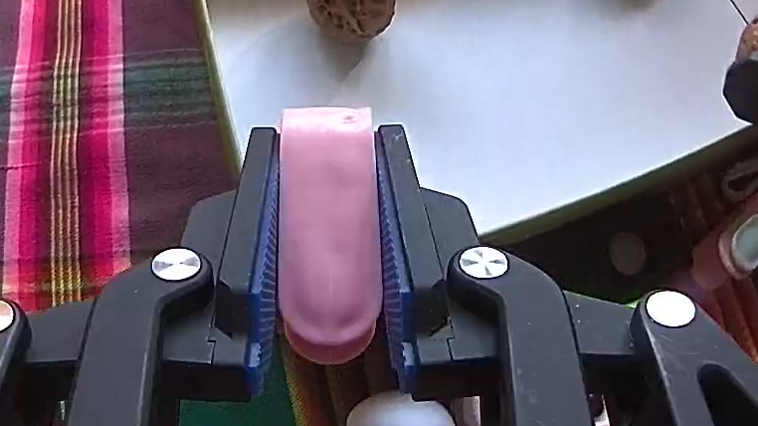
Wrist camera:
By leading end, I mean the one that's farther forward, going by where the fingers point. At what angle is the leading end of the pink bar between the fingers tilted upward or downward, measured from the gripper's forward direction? up by 40°
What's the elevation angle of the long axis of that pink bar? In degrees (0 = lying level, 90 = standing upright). 7°
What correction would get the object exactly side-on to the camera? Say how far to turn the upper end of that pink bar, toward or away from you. turn it toward me by 12°
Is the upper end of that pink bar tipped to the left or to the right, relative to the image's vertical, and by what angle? 0°
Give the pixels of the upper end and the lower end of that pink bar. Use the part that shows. (327, 107) and (326, 363)
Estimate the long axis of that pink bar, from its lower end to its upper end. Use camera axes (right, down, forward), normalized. [-0.03, -0.97, 0.24]
